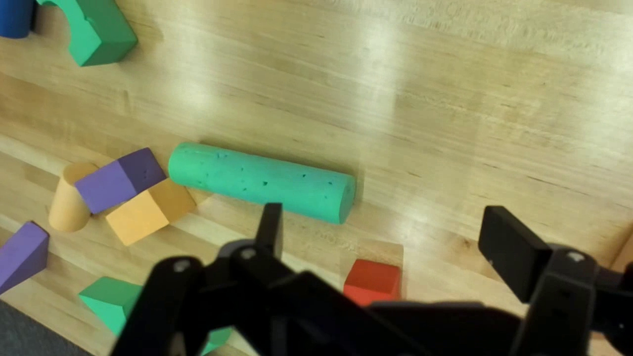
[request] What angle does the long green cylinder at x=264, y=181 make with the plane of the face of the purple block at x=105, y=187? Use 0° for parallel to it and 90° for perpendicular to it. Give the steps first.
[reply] Ends: right x=352, y=203; left x=170, y=157
Axis, left to right (right, down, forward): [0.91, 0.22, -0.35]
Other normal: [-0.36, 0.30, -0.88]
Result: 3°
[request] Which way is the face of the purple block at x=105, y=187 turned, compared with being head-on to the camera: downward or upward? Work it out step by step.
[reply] Normal (right, down, forward): [-0.36, 0.30, -0.88]
Result: down
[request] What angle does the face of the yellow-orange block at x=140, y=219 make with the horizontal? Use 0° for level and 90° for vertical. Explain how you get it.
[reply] Normal (right, down, forward): [-0.33, 0.39, -0.86]
Up: [-0.38, 0.33, -0.86]
Result: 4°
